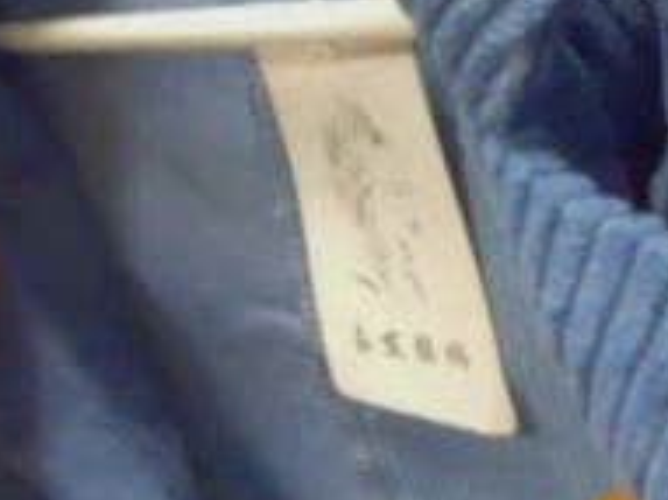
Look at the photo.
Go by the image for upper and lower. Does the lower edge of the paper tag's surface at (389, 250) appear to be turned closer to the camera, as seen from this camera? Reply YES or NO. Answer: NO
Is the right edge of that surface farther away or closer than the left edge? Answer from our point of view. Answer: closer
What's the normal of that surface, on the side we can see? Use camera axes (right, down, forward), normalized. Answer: (-0.71, 0.30, -0.64)
